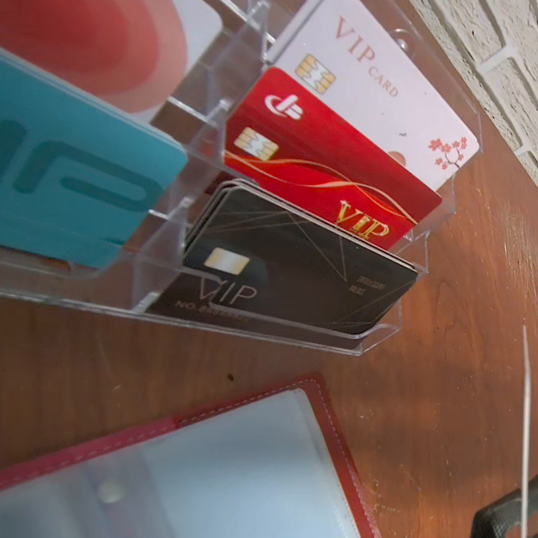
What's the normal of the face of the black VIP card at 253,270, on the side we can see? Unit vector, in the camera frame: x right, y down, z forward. [0.20, 0.66, -0.72]
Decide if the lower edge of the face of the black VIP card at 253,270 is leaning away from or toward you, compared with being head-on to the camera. away from me
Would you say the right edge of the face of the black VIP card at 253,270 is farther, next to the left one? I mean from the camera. yep
